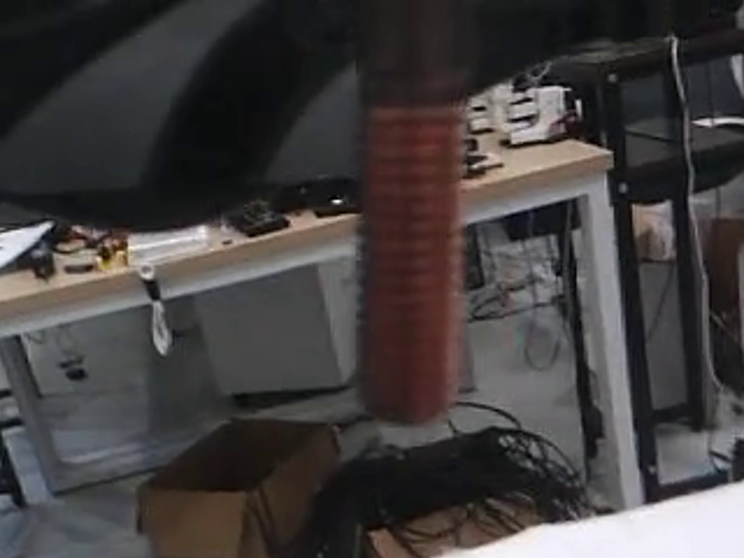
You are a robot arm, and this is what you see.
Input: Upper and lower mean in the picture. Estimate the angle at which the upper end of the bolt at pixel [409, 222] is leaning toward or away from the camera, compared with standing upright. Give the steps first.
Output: Ends: upper [409, 0]; lower [408, 424]
Axis, lower to upper (right, down, forward): (-0.02, -0.99, -0.17)
Up: (-0.19, -0.95, -0.24)
Result: Away from the camera by 4 deg.
